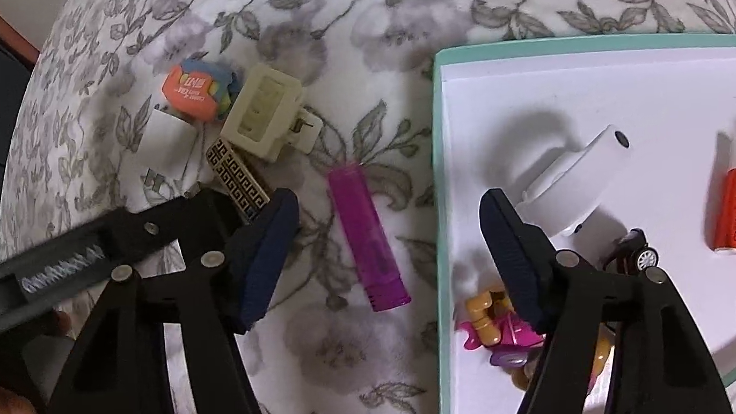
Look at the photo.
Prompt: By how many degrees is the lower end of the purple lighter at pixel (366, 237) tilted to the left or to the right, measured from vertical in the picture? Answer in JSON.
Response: {"direction": "right", "degrees": 17}

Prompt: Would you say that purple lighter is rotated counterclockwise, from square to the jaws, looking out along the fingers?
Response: Yes.

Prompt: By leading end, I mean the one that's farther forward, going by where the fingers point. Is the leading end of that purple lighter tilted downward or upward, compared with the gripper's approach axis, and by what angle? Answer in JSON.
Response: {"direction": "up", "degrees": 48}

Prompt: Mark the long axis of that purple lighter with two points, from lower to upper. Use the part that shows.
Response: (389, 309) and (345, 165)

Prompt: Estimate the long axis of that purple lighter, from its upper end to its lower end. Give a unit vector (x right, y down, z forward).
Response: x=0.28, y=0.94, z=-0.18

